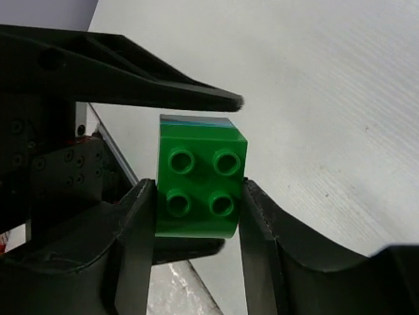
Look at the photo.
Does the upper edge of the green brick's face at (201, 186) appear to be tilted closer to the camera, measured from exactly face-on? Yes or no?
Yes
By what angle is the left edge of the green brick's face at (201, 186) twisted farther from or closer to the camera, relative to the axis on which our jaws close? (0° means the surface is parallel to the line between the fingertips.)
3° closer
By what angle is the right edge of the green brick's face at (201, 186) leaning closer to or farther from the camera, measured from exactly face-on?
3° farther
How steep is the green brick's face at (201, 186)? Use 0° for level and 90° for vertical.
50°
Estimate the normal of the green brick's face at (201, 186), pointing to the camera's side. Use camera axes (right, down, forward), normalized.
[0.07, 0.17, -0.98]
